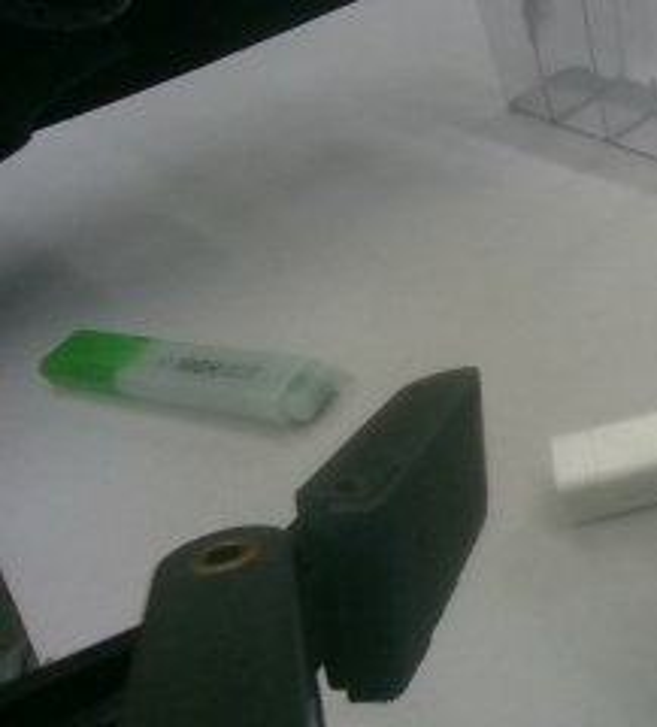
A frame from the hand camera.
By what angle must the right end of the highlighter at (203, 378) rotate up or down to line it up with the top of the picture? Turn it 9° up
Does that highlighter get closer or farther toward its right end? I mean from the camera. Closer
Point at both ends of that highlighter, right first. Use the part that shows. (332, 399) and (43, 353)
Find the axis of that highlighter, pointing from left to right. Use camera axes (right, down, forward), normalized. [0.76, 0.12, -0.64]
